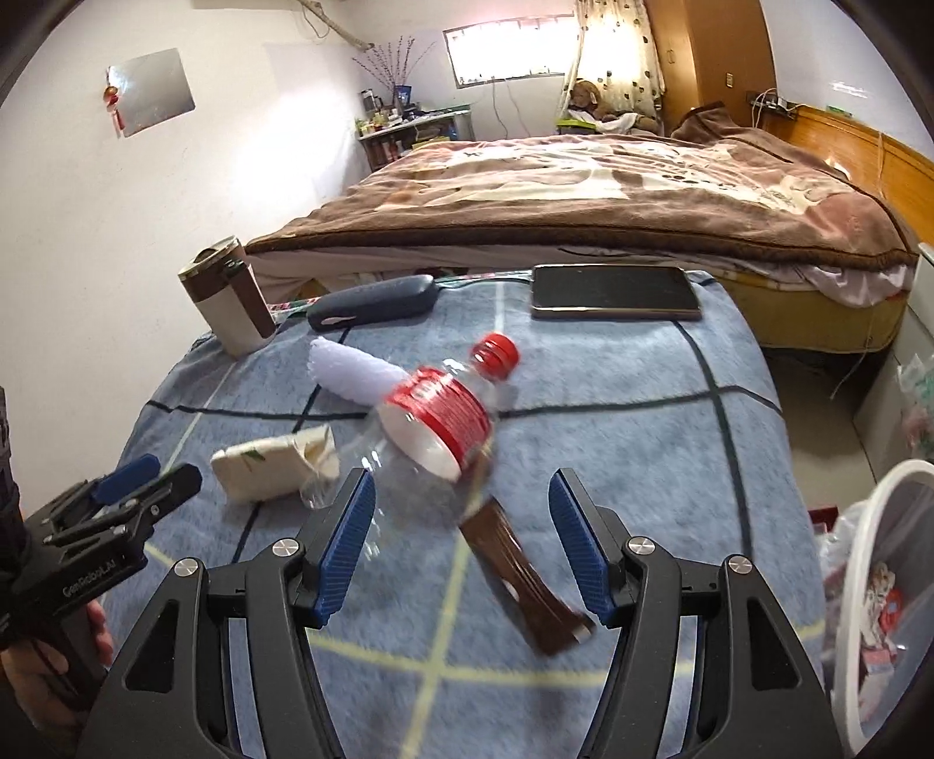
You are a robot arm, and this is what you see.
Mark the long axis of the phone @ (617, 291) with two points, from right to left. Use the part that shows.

(701, 294) and (531, 292)

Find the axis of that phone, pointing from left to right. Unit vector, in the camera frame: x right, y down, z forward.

x=0.96, y=0.00, z=-0.27

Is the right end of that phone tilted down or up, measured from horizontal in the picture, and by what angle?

Down by 1°.

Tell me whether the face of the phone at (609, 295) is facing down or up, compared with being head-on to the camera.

Up.

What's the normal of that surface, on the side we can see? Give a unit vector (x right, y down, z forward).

x=-0.20, y=-0.65, z=-0.73

